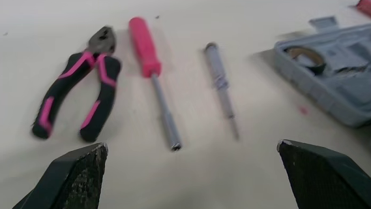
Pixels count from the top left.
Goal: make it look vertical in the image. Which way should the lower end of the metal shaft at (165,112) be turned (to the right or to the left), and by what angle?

turn it 18° left

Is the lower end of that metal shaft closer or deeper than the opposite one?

closer

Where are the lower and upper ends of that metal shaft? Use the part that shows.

(177,150) and (153,73)

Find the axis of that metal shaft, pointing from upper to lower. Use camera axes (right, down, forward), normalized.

[0.29, 0.74, -0.61]

